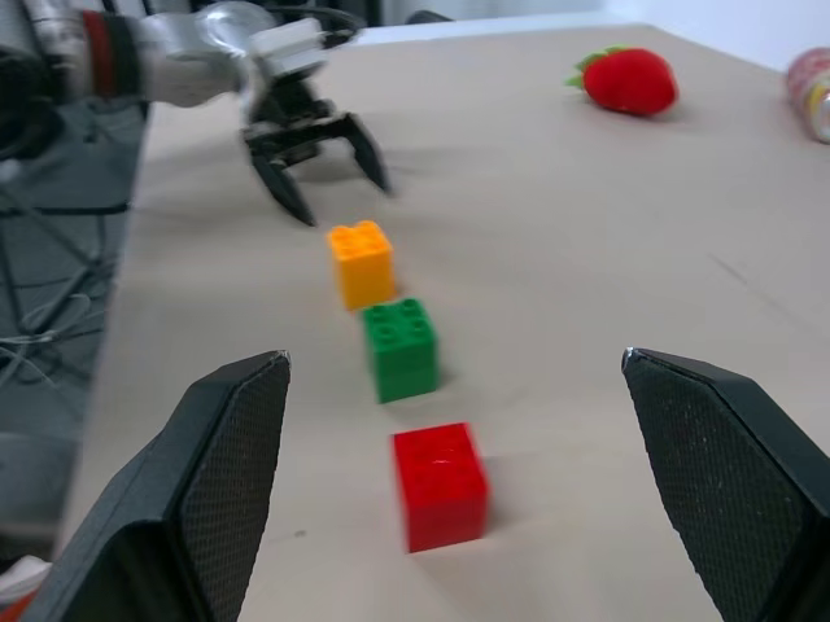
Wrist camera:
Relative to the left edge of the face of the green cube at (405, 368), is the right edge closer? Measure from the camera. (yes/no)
no
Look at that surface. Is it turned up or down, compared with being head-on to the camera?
down
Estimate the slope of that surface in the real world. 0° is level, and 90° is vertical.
89 degrees
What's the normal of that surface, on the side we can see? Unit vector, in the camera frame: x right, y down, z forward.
x=0.29, y=0.61, z=-0.74
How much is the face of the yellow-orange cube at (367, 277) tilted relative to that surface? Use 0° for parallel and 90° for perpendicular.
4 degrees
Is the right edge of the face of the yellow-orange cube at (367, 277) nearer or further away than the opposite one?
further away
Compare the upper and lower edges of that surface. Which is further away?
the lower edge
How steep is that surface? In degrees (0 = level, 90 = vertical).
86 degrees
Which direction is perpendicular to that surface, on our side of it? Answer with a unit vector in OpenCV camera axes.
x=0.33, y=0.56, z=-0.76
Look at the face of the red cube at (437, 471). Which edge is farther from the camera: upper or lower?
the upper edge
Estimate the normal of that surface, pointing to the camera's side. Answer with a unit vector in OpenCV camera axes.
x=-0.08, y=-0.74, z=-0.67
